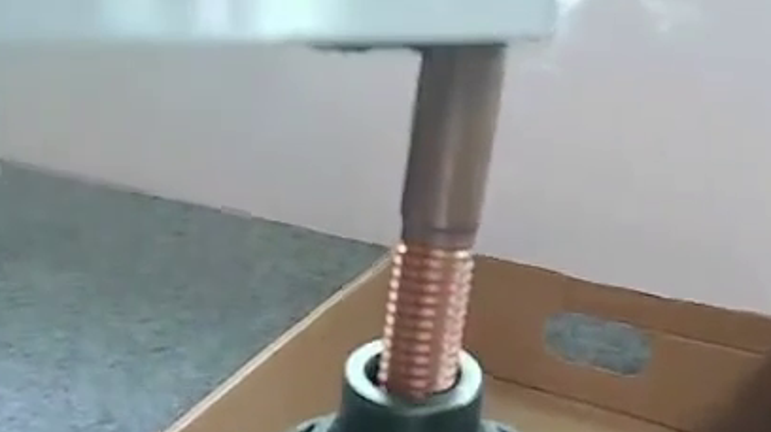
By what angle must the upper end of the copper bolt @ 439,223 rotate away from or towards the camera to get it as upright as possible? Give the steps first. Ends: upper 465,40; lower 413,400
Axis, lower to upper (right, down, forward): (0.12, -0.95, -0.28)
Up: (-0.10, -0.91, -0.40)
Result: turn it 7 deg towards the camera
